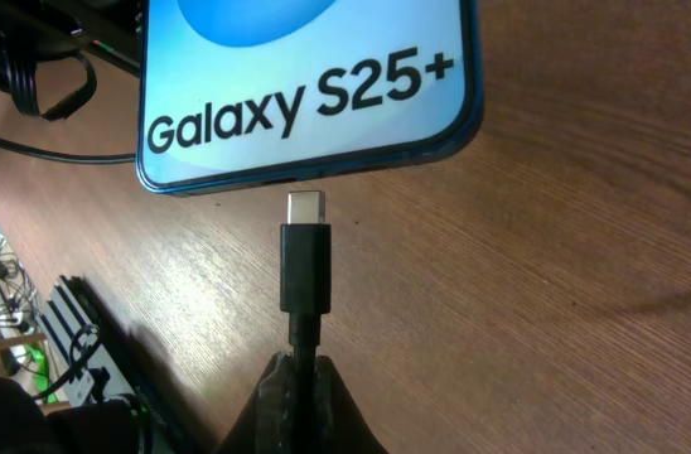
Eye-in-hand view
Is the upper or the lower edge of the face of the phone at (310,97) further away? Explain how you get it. Normal (right, down, forward): [-0.35, -0.08, -0.93]
Result: the upper edge
